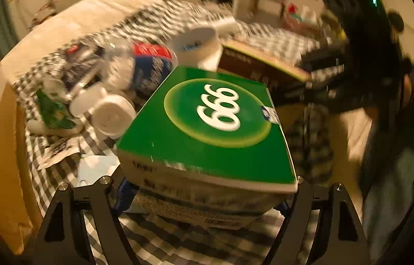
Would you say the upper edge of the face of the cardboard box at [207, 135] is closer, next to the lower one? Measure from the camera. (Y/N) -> N
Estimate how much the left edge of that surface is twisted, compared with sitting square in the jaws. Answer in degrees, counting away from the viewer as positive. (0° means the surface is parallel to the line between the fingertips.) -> -7
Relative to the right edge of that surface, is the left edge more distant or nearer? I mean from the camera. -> Nearer
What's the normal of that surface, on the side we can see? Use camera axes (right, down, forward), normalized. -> x=0.17, y=-0.67, z=-0.73
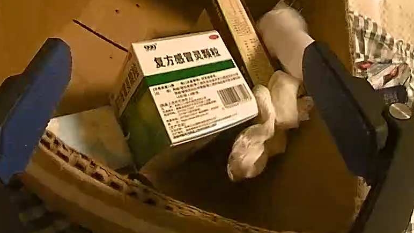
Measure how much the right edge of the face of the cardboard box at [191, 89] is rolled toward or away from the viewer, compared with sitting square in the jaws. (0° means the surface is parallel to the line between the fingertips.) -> Away by 20°
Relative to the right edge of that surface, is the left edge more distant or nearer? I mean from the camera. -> Nearer
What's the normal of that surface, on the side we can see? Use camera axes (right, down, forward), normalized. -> x=0.40, y=-0.34, z=-0.85
